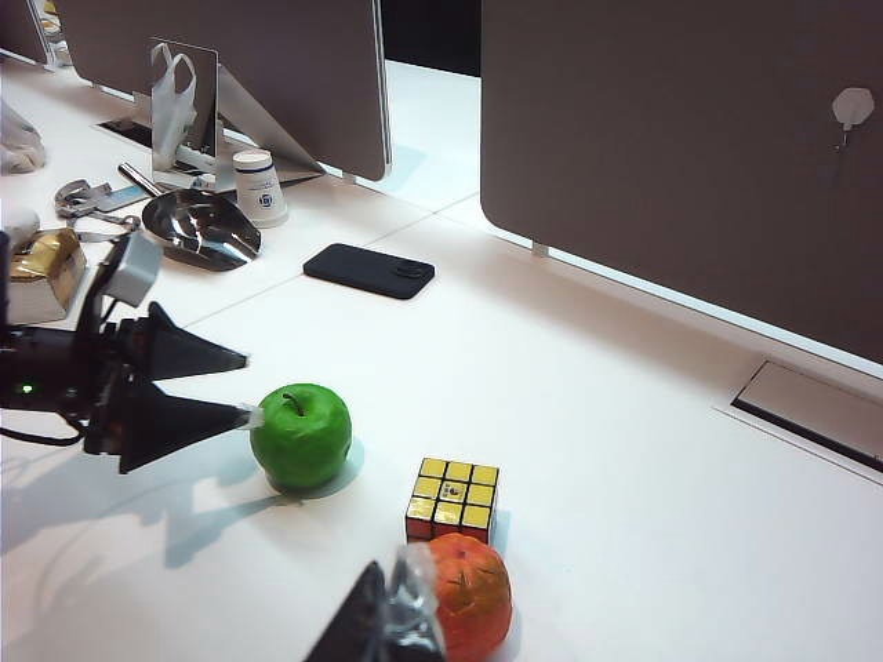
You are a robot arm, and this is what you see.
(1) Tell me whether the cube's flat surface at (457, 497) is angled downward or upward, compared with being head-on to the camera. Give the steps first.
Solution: Normal (right, down, forward): [-0.02, -0.83, -0.56]
Result: upward
